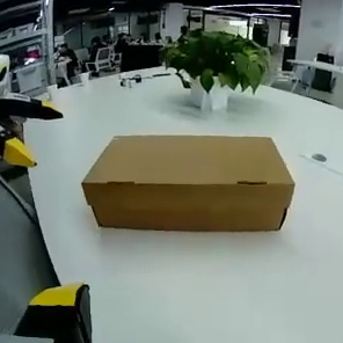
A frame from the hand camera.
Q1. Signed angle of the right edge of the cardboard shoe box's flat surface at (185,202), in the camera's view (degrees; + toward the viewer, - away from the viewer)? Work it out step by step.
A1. Normal (right, down, forward): (-0.13, 0.57, -0.81)
Result: 6

